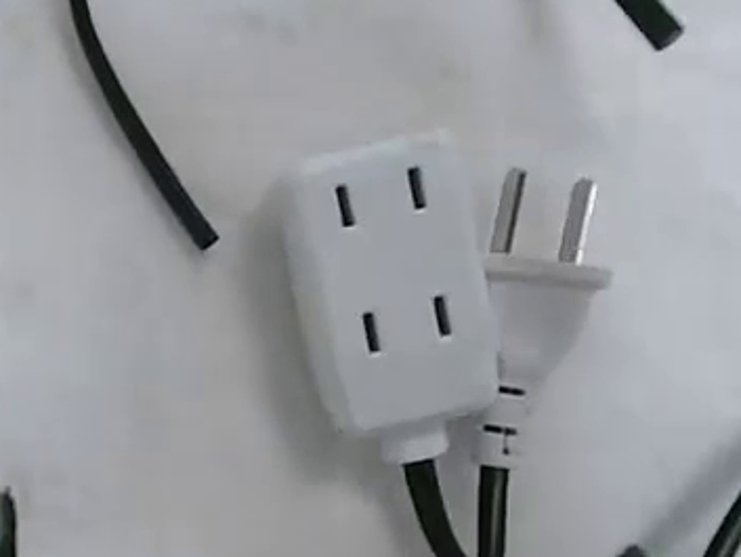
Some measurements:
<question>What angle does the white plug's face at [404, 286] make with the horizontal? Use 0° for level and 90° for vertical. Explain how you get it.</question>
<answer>Normal (right, down, forward): x=0.25, y=-0.01, z=-0.97
Up: x=0.25, y=-0.02, z=-0.97
Result: 1 deg</answer>
